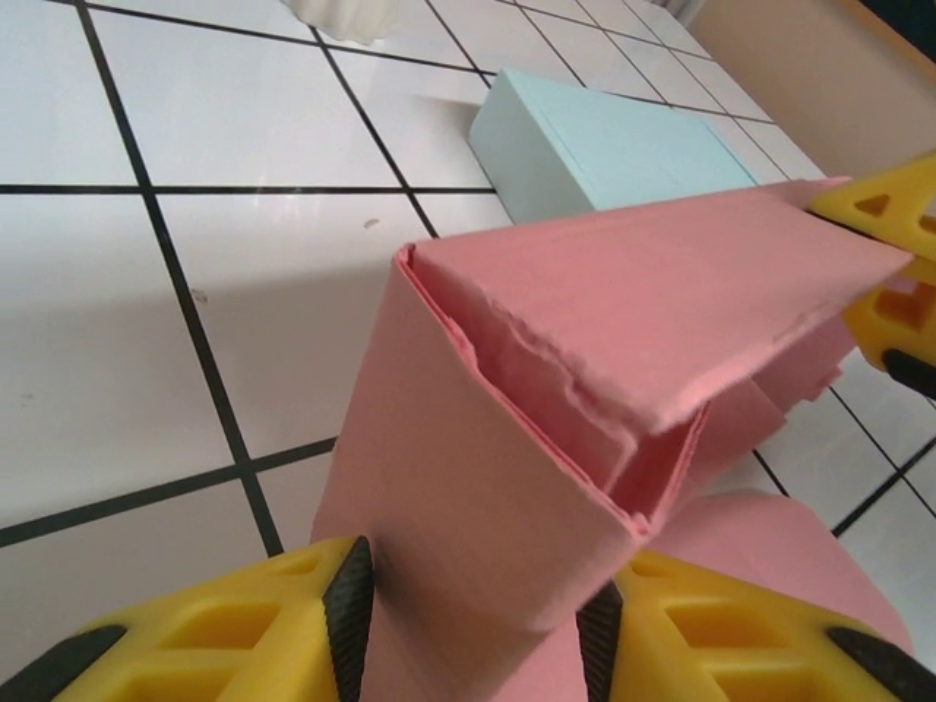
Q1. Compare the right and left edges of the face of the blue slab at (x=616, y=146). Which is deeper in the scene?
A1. Right

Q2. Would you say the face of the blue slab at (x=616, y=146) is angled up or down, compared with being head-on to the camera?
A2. Up

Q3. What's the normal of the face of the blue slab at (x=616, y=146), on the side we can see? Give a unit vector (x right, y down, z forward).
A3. [0.43, -0.56, -0.71]

